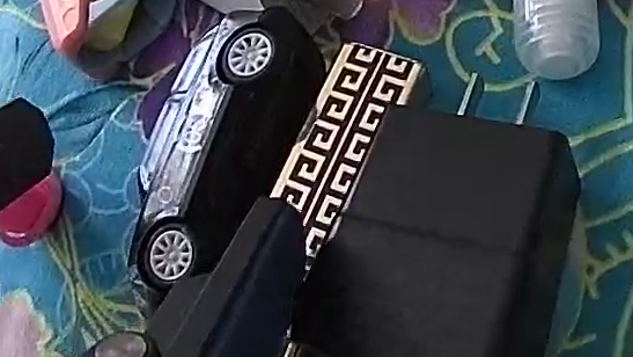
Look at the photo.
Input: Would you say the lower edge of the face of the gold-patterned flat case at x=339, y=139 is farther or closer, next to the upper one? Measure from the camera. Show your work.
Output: Normal (right, down, forward): [-0.28, -0.34, -0.90]
Result: closer
